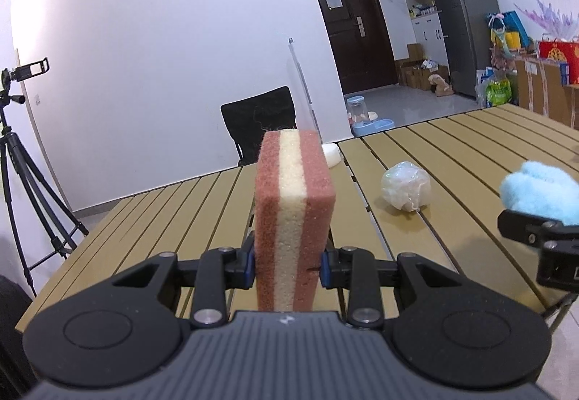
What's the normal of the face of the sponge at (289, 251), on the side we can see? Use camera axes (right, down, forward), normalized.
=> x=0.01, y=0.56, z=-0.83
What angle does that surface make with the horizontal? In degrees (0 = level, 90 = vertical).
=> 85 degrees.
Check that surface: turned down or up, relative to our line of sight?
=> Down.
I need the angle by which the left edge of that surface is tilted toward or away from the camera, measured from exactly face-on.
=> Toward by 1 degree.
